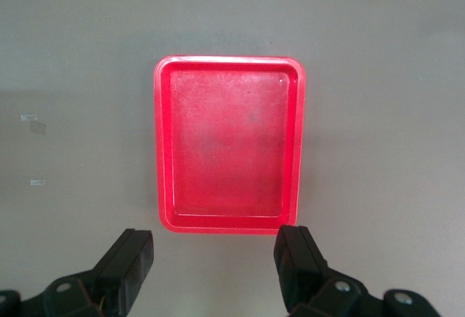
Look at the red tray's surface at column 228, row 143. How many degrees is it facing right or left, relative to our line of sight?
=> 2° left
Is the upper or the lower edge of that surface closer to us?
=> the upper edge
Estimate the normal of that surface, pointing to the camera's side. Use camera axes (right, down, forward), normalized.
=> x=-0.03, y=0.25, z=-0.97
